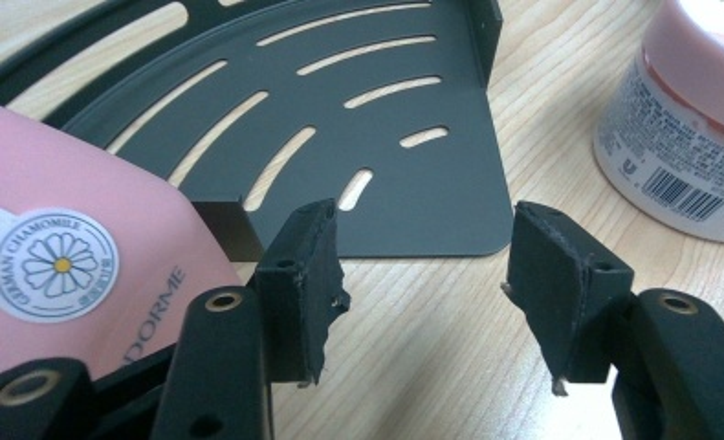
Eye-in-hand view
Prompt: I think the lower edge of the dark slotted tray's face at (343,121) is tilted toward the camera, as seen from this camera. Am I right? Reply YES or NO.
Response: YES

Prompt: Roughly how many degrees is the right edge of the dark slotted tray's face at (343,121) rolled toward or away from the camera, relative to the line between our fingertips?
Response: 0°

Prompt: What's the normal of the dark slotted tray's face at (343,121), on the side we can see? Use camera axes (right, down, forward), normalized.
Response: [-0.06, -0.56, -0.83]

